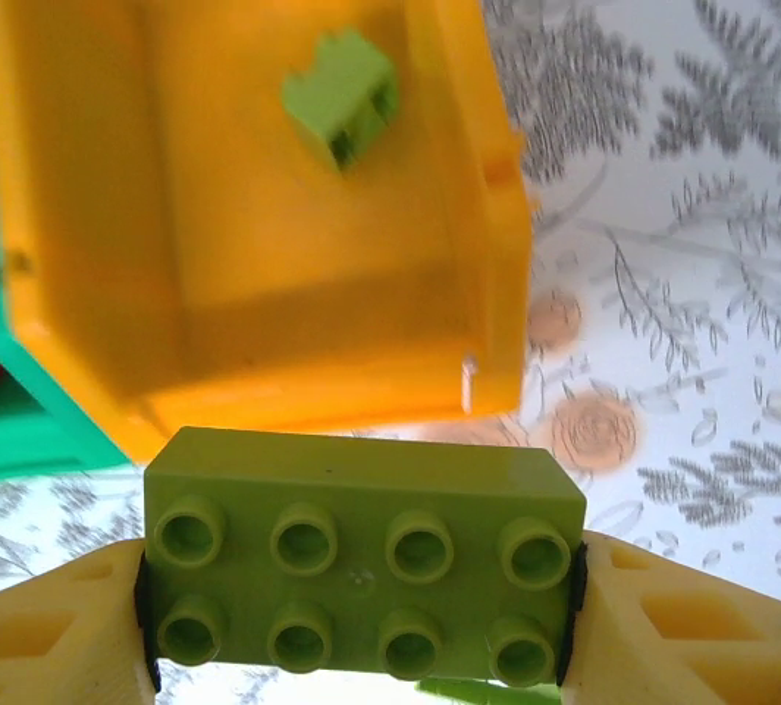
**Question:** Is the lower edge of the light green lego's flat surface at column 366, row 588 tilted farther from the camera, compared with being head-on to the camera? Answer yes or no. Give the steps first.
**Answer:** Normal (right, down, forward): [0.04, 0.21, -0.98]
Result: yes

